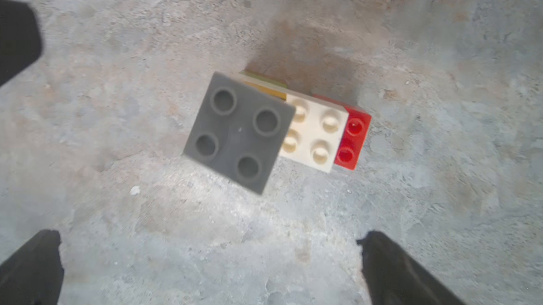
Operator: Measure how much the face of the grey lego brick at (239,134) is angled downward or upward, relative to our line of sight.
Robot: 14° down.
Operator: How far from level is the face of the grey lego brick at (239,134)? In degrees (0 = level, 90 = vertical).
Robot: 2°.
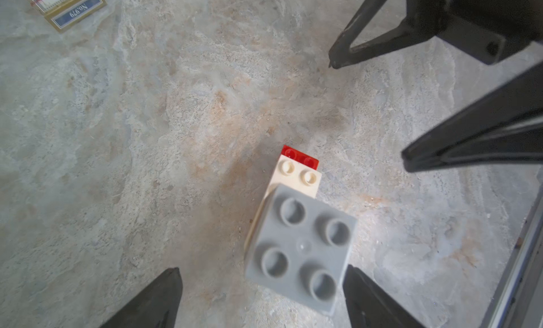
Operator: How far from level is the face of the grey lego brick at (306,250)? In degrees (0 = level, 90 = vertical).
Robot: 5°.
